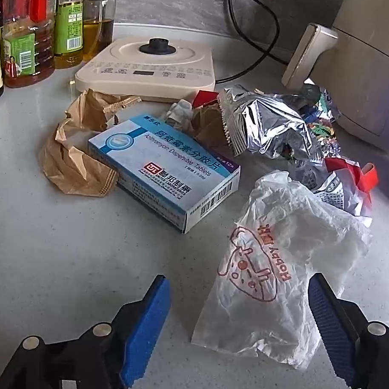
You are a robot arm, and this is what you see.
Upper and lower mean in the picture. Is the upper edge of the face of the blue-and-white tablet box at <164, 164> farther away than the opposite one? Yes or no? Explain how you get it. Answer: Normal (right, down, forward): x=0.14, y=-0.69, z=-0.71
Result: Yes
